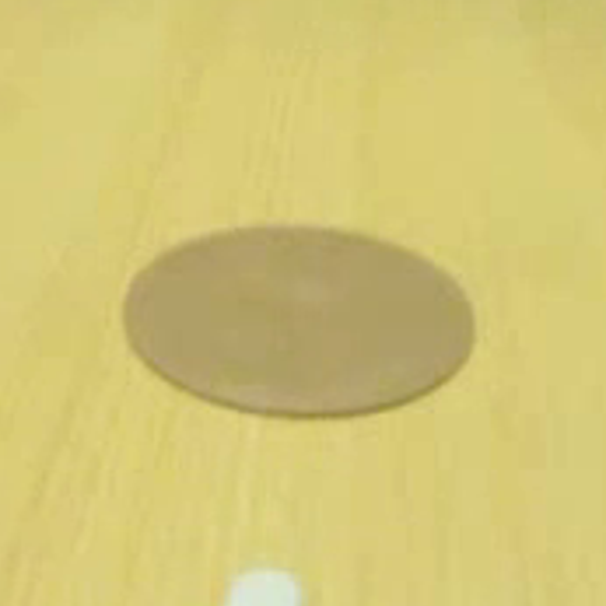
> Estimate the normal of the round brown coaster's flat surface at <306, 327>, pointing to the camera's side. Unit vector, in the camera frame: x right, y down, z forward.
[0.07, -0.83, -0.55]
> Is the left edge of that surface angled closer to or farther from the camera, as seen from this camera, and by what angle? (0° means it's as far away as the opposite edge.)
8 degrees closer to the camera
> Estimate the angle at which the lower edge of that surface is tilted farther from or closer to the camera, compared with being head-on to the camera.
55 degrees closer to the camera
